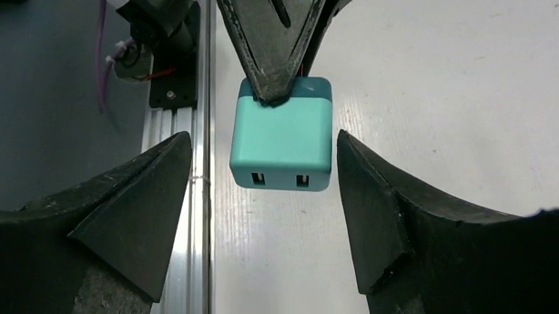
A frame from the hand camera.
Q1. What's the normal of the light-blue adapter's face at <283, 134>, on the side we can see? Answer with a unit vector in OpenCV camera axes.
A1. (-0.05, -0.37, -0.93)

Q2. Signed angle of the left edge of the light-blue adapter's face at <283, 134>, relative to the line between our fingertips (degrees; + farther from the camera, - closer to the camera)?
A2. 3

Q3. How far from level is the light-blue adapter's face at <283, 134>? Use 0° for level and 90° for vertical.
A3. 4 deg.

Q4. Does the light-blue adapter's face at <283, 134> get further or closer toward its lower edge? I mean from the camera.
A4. Closer.

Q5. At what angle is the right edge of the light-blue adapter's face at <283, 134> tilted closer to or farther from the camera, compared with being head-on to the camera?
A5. 3 deg closer.

